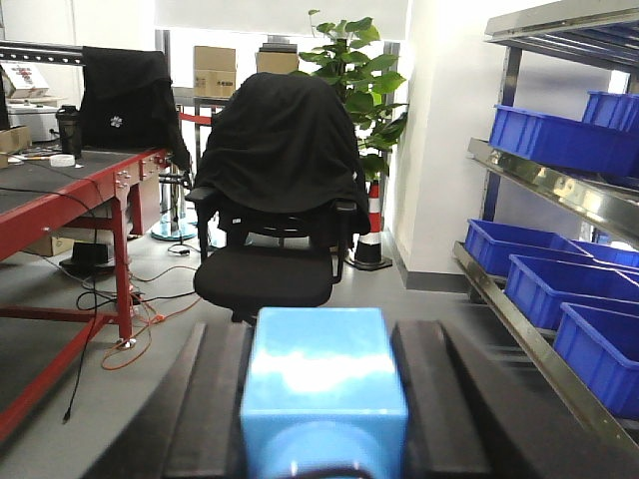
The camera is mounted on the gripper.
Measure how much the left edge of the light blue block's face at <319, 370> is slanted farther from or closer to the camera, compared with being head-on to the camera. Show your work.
Normal (right, down, forward): (0.02, -0.89, -0.46)
Result: 2 deg closer
